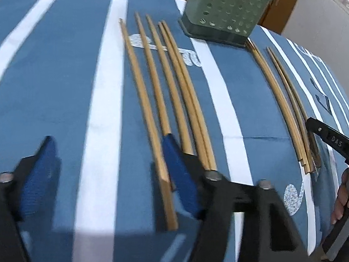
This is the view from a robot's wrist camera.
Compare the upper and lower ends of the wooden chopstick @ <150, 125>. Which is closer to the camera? Lower
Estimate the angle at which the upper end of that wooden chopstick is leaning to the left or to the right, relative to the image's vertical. 14° left
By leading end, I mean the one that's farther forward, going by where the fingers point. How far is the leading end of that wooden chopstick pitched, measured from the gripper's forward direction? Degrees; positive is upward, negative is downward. 34
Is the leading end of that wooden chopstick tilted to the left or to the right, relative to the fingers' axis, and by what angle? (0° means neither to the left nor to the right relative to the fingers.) 7° left
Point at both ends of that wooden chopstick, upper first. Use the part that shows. <120, 19> and <173, 230>
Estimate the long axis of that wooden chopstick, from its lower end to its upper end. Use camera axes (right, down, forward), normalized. x=-0.28, y=-0.87, z=0.40
